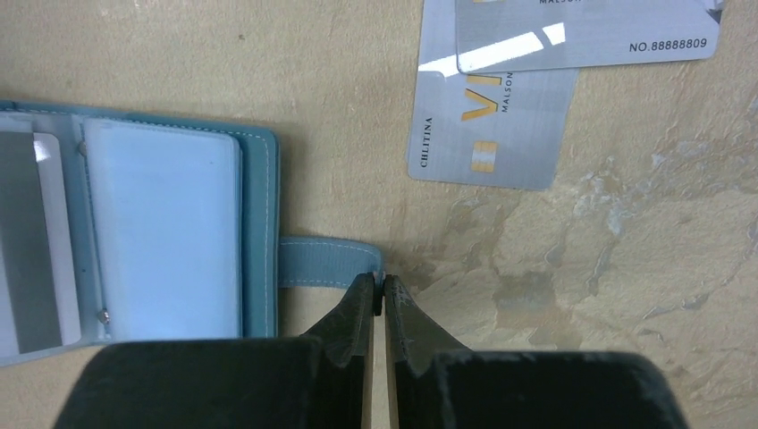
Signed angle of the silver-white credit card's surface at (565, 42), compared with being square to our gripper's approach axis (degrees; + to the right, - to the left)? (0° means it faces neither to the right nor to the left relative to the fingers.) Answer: -5
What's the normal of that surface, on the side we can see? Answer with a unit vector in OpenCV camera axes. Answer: [-0.08, 0.26, -0.96]
